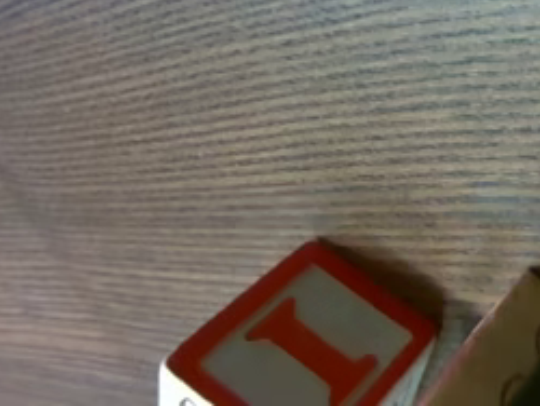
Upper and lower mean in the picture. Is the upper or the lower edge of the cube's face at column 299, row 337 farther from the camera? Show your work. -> Normal (right, down, forward): (0.06, -0.60, -0.80)
Result: Upper.
